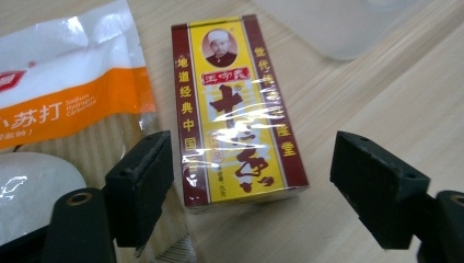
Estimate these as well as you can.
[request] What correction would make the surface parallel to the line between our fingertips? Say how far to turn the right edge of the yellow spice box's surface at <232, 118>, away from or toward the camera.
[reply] Turn it away from the camera by 2 degrees
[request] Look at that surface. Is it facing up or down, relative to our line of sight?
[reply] Up
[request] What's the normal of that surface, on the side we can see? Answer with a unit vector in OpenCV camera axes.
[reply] [-0.04, -0.43, -0.90]
